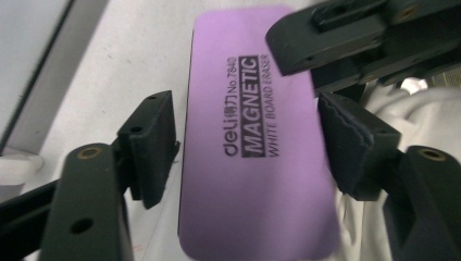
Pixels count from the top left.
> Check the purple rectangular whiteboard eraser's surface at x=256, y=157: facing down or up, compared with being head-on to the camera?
up
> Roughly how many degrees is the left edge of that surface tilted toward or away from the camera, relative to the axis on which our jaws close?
away by 3 deg
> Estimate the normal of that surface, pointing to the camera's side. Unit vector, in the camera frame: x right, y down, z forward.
(-0.06, -0.26, -0.96)
